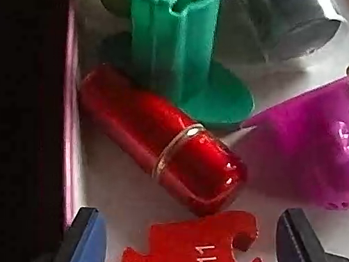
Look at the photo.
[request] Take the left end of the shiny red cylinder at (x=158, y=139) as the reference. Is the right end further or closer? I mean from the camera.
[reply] Closer
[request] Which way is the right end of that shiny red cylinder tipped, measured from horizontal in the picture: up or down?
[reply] Down
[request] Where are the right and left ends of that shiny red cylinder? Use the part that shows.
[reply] (x=232, y=199) and (x=85, y=77)
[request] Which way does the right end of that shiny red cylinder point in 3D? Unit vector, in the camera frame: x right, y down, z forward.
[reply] x=0.72, y=0.59, z=-0.36
